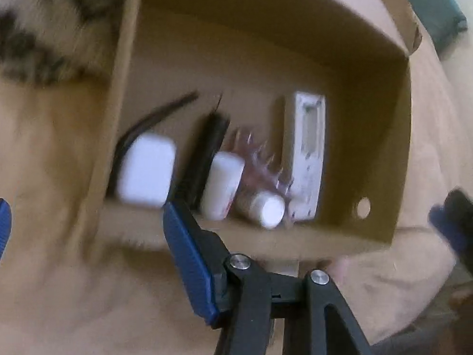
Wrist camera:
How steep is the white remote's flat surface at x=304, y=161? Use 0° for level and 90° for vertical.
19°
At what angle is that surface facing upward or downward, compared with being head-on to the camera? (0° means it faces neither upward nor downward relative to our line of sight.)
4° downward
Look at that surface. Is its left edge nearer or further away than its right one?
Nearer
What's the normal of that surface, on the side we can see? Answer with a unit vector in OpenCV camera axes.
x=0.50, y=0.11, z=-0.86
